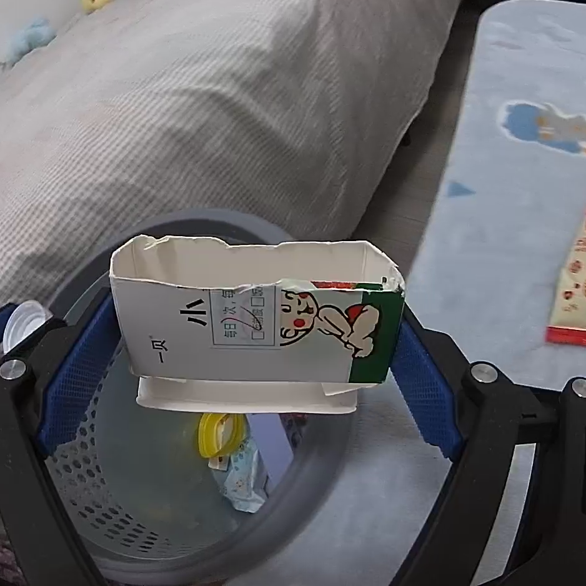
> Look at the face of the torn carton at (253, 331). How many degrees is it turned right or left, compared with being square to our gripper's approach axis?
7° left
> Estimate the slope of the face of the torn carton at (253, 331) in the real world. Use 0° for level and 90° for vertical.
62°
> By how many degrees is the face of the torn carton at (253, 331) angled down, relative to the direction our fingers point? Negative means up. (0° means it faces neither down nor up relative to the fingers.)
1
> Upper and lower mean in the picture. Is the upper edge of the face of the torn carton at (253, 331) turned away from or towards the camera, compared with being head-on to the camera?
towards the camera
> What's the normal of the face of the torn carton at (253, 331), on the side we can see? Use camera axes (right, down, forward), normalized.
(-0.01, 0.51, -0.86)
